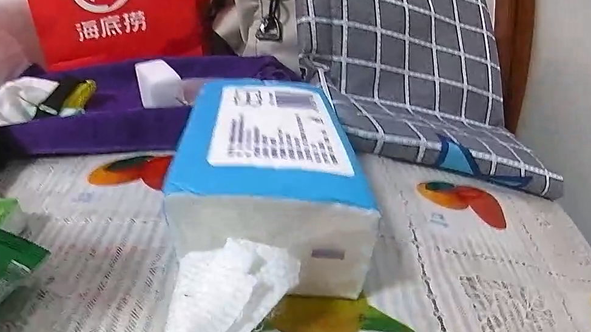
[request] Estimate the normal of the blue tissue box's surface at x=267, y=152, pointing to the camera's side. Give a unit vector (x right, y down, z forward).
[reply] x=0.09, y=-0.87, z=-0.49
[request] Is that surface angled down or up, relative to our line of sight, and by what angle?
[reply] 62° up
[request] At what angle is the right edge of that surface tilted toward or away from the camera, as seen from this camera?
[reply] 4° away
